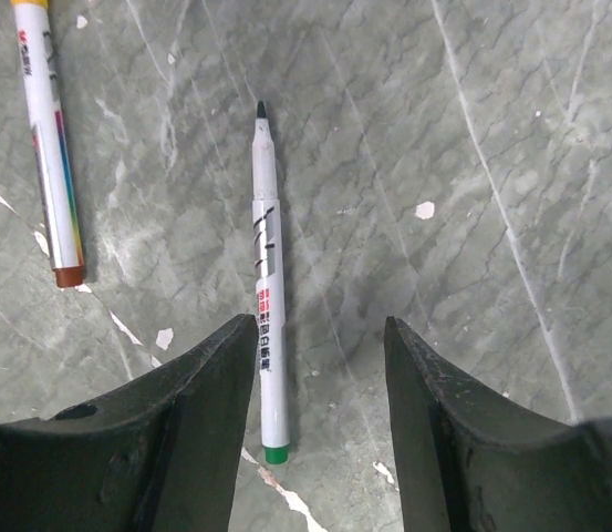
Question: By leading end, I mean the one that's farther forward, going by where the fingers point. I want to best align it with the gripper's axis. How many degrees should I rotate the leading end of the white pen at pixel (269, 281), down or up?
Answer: Turn it 44 deg down.

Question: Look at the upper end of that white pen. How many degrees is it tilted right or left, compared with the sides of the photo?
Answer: 3 deg left.

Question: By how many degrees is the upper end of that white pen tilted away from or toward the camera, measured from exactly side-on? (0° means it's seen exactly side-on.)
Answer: 7 deg toward.

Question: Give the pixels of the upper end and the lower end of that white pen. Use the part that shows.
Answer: (262, 102) and (278, 463)

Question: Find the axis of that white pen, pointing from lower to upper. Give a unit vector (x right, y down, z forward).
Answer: (-0.04, -1.00, -0.07)

